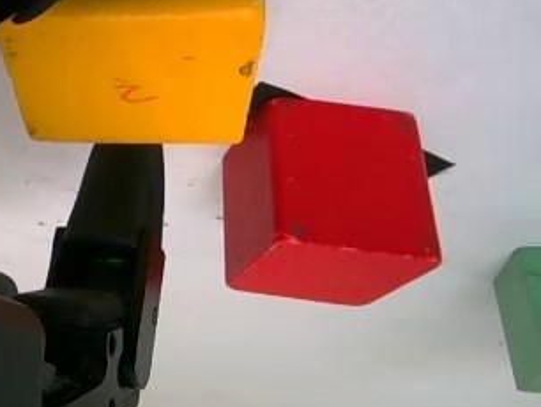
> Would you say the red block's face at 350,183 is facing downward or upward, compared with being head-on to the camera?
Up
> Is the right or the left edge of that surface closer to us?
Left
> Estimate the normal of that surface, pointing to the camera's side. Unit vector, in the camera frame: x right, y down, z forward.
(0.36, -0.38, -0.85)
